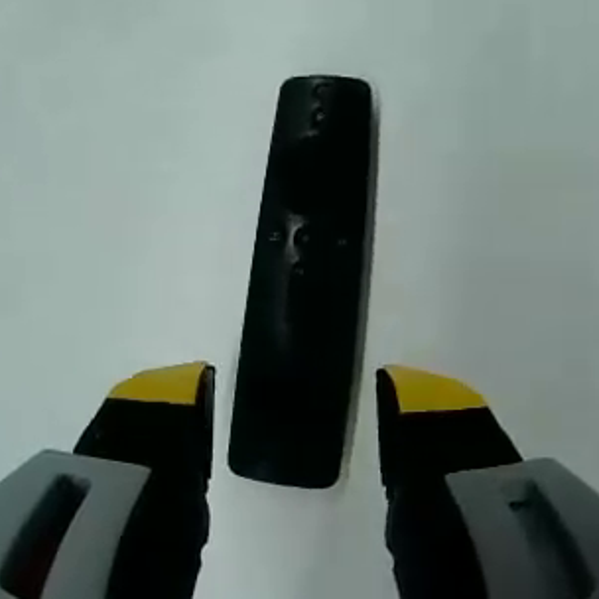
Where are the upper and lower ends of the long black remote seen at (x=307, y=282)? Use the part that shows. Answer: (x=329, y=76) and (x=282, y=485)
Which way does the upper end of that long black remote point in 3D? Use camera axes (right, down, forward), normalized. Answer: [0.11, -0.99, 0.07]
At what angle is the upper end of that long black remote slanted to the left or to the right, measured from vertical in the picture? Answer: 7 degrees right.
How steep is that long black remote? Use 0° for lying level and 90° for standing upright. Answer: 0 degrees.
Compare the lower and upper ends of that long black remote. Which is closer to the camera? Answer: Lower.
